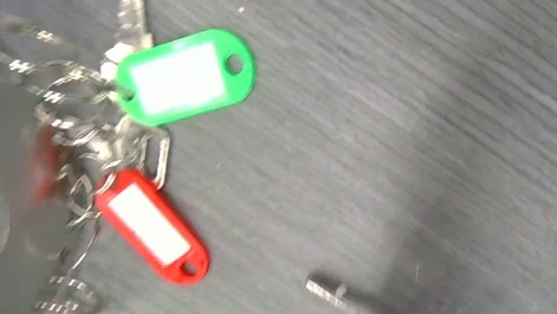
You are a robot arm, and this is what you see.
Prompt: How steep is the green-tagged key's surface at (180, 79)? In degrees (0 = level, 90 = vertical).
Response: 1 degree

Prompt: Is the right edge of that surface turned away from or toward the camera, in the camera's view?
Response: toward

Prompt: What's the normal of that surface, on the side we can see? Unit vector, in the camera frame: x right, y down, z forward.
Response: x=-0.37, y=0.14, z=-0.92

